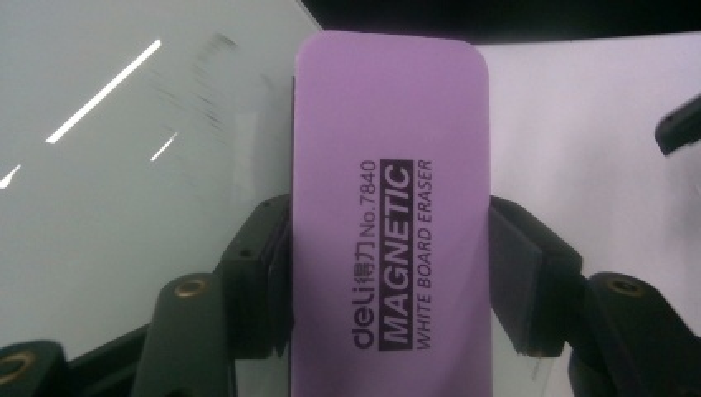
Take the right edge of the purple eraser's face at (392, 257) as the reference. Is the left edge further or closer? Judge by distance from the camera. Closer.
